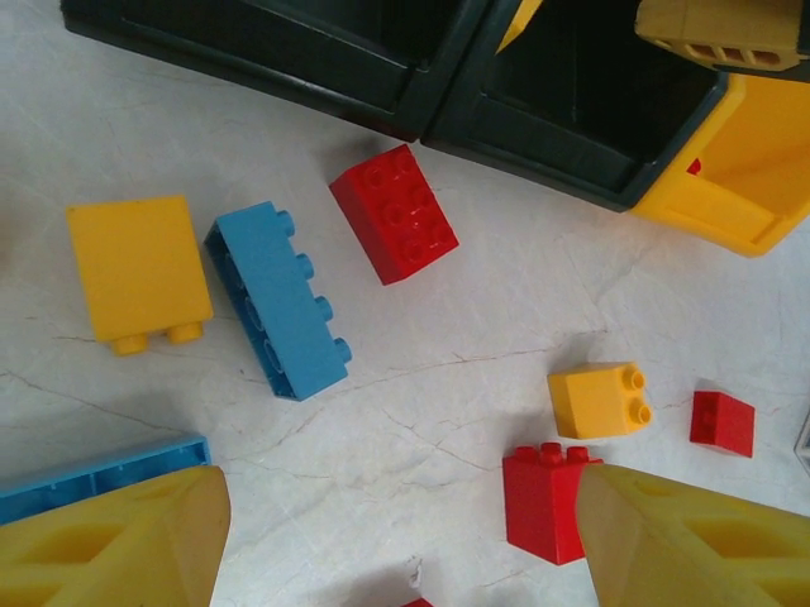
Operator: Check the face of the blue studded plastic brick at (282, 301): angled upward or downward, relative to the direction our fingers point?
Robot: Upward.
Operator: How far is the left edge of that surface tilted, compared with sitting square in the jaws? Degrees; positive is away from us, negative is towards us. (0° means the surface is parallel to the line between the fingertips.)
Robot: -27
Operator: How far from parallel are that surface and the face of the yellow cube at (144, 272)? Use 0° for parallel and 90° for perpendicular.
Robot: 0°.
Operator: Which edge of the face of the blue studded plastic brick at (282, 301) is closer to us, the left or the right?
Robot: The left edge.
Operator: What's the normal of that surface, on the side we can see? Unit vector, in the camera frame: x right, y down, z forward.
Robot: x=0.47, y=-0.12, z=-0.87
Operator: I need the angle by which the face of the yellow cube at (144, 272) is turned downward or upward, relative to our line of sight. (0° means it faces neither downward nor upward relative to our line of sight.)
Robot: Upward by 10°.
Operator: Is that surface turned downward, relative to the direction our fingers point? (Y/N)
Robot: N
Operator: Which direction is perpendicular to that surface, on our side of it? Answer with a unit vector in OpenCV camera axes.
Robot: x=0.48, y=-0.12, z=-0.87
